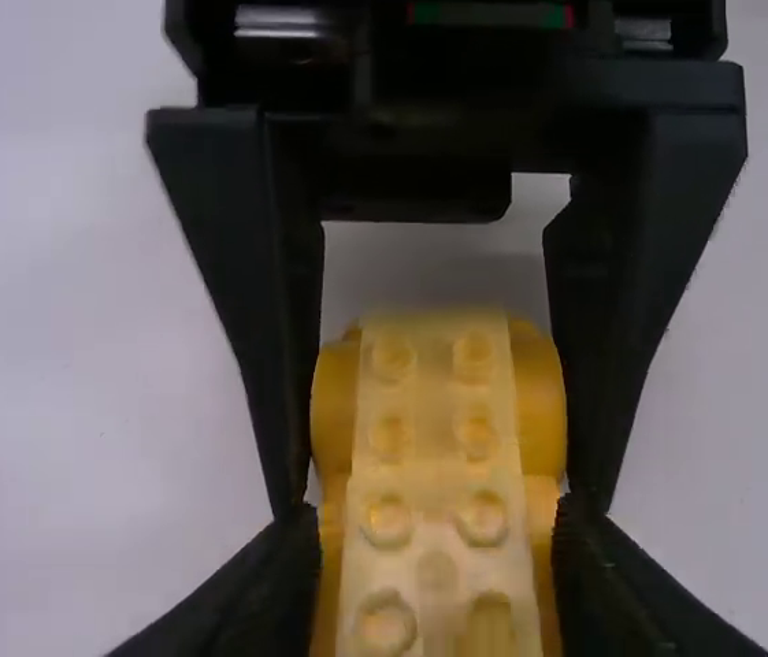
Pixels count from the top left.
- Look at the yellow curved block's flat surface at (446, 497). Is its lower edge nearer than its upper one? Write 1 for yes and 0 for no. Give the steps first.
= Normal (right, down, forward): [-0.11, -0.58, -0.81]
Result: 1
